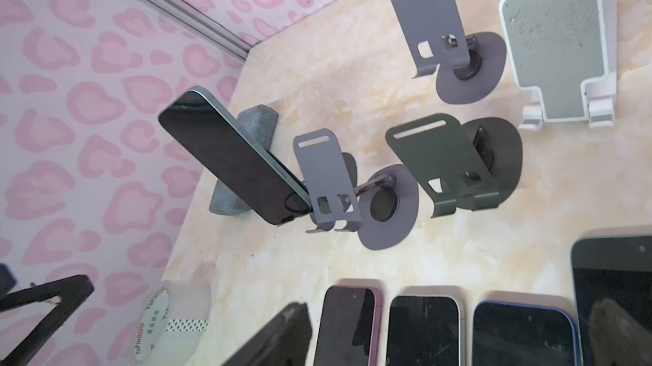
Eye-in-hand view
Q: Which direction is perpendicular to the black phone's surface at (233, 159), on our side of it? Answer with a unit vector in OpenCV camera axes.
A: (-0.42, 0.65, -0.63)
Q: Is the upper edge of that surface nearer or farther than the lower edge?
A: Nearer
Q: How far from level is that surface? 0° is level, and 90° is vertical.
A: 61°
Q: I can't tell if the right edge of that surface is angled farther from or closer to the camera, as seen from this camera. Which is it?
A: Closer to the camera
